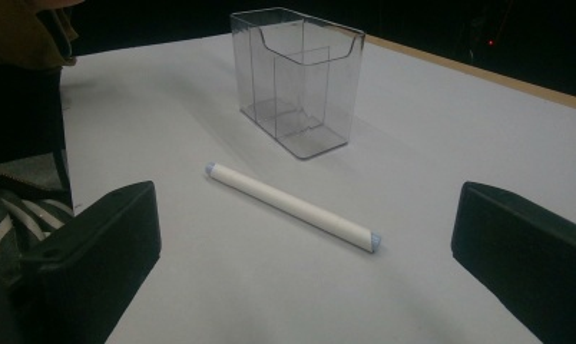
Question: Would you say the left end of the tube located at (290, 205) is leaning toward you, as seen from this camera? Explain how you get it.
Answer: Ends: left (206, 167); right (379, 244)
Axis, right to left (right, down, forward): [-0.85, -0.34, 0.41]
Result: no

